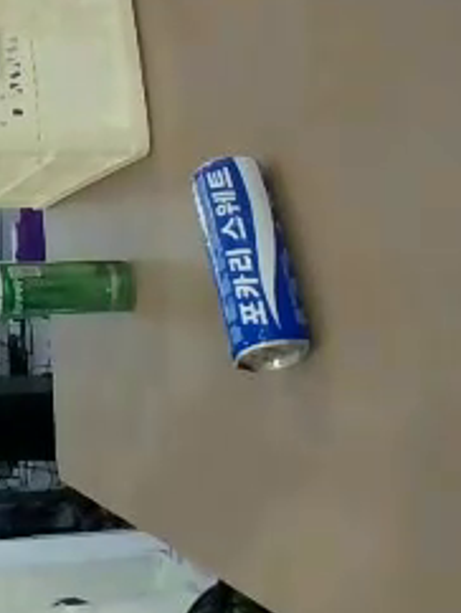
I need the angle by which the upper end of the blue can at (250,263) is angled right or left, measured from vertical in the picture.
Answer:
Left by 16°
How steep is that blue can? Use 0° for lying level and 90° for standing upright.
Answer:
3°
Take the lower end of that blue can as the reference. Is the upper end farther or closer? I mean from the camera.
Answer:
Farther
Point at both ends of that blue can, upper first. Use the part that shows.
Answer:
(218,158) and (278,368)
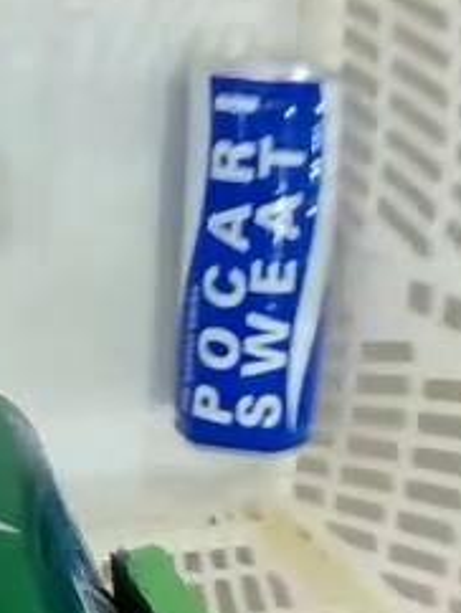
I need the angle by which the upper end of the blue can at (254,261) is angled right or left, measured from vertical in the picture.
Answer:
Right by 5°
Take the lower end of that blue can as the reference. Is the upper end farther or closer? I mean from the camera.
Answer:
Closer
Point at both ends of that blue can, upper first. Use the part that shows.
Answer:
(265,70) and (234,451)
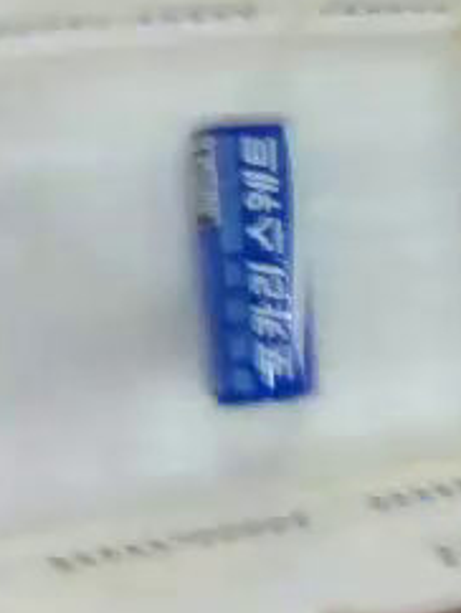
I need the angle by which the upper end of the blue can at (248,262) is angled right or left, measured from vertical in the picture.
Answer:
Left by 6°
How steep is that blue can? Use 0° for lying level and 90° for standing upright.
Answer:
1°
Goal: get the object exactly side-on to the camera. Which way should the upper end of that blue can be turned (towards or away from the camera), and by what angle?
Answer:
Turn it away from the camera by 1°
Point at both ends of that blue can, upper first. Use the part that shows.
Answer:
(236,120) and (264,403)
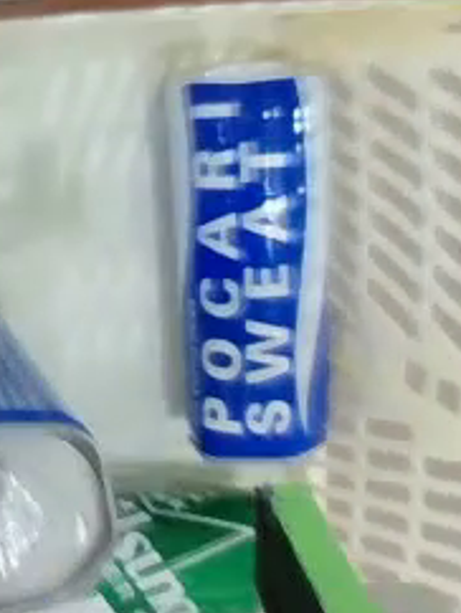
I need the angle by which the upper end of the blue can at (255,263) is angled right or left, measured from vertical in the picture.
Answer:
Left by 2°
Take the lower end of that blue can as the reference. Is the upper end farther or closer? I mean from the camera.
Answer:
Closer
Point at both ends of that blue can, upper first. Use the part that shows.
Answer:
(243,68) and (258,459)
